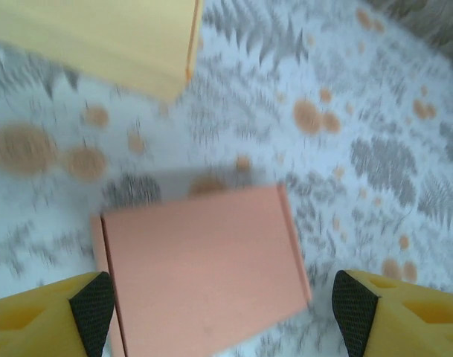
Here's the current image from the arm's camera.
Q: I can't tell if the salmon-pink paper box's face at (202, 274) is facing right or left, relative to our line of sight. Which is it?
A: Right
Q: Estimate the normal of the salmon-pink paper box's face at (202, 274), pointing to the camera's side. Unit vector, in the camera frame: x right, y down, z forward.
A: (0.49, -0.24, -0.84)
